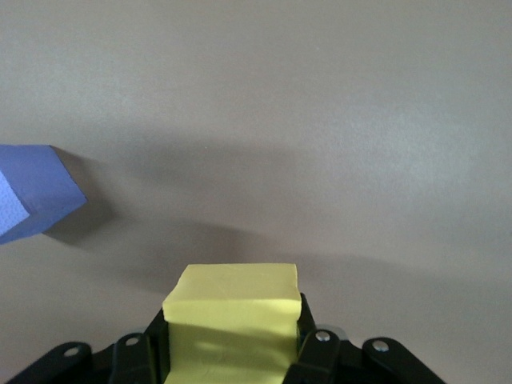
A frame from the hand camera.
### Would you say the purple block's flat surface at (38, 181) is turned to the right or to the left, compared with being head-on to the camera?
to the right

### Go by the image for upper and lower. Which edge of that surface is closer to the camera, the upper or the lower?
the lower edge

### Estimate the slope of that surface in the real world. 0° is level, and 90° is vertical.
88°

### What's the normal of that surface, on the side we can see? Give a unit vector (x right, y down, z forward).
[0.84, -0.51, -0.21]

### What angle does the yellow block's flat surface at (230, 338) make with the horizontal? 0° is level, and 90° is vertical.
8°

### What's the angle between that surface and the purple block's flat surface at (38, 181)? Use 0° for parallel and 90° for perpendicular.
80°

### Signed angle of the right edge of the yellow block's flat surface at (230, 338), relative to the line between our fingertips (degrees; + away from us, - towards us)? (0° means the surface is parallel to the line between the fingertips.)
0

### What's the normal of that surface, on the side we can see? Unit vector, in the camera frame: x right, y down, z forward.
[0.00, 0.06, -1.00]

